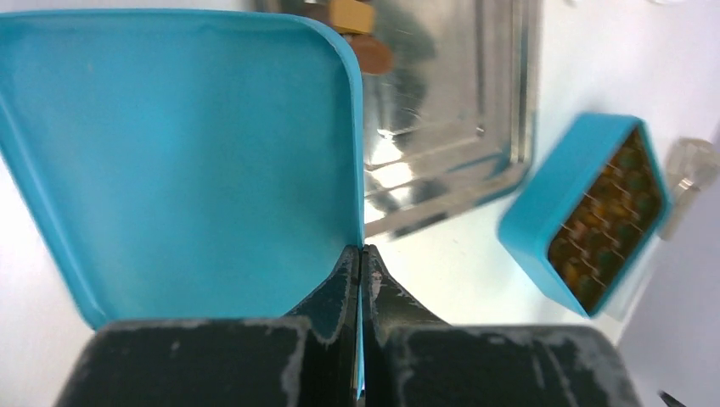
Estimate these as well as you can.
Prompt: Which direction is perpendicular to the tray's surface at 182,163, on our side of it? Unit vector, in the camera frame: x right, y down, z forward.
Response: [-0.21, 0.42, -0.88]

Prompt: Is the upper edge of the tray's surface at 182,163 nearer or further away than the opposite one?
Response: nearer

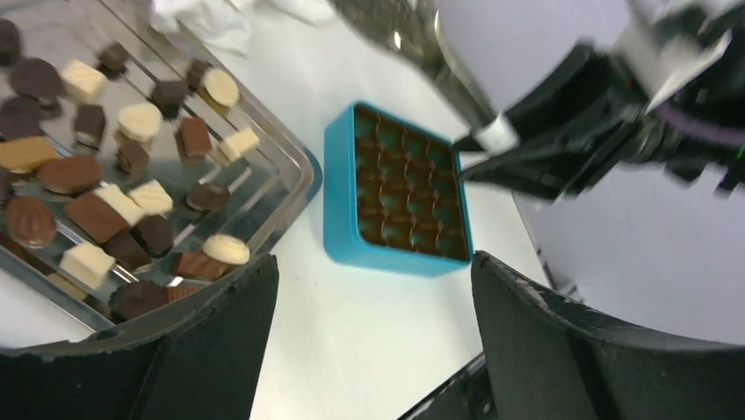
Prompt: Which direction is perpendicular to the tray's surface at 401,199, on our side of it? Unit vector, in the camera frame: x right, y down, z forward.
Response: [0.58, -0.34, -0.74]

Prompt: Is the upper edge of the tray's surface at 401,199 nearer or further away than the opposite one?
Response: further away

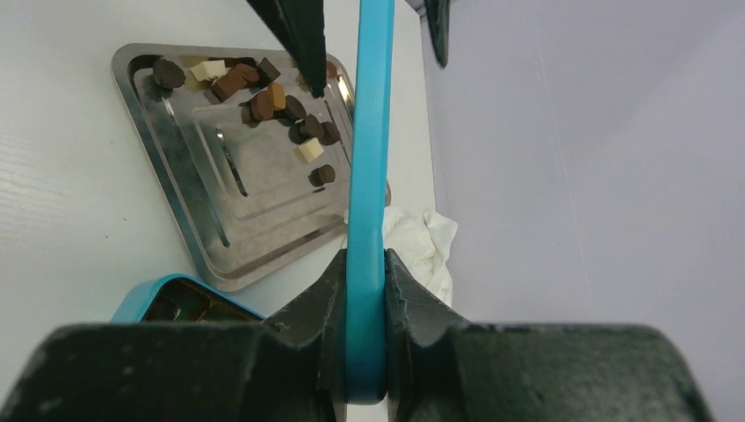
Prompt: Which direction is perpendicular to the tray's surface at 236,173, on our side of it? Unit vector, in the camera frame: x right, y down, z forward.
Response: [0.76, -0.22, -0.61]

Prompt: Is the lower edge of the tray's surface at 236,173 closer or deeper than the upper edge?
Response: closer

